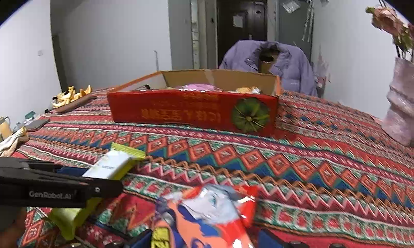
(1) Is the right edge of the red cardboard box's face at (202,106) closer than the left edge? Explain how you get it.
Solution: Normal (right, down, forward): x=-0.32, y=0.43, z=-0.84
Result: yes
